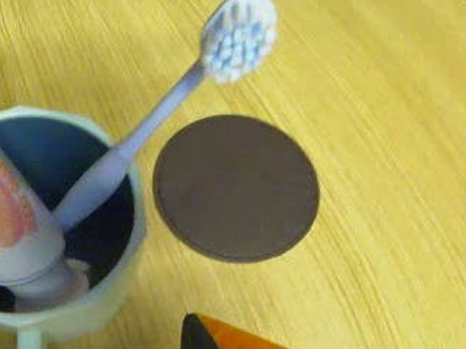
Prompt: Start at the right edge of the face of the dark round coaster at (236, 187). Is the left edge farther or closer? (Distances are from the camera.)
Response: closer

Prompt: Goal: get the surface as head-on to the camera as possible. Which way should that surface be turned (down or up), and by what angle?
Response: turn it 22° down

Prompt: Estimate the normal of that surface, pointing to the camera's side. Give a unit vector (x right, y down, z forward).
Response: (0.25, -0.40, -0.88)

